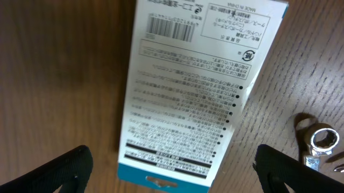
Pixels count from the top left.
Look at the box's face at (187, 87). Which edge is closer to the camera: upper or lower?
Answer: The upper edge.
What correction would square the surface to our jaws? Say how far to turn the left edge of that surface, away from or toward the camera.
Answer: Turn it toward the camera by 7 degrees.
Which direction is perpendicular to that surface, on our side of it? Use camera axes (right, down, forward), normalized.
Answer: [-0.12, 0.36, -0.92]
